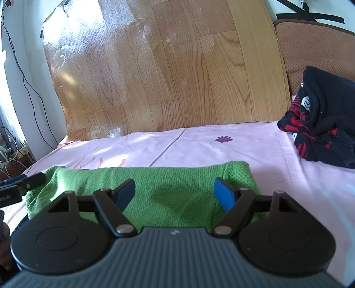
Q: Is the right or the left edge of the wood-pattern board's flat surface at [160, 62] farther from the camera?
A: left
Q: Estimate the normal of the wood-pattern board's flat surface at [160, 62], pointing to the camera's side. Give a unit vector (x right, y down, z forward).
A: (-0.30, 0.48, -0.82)
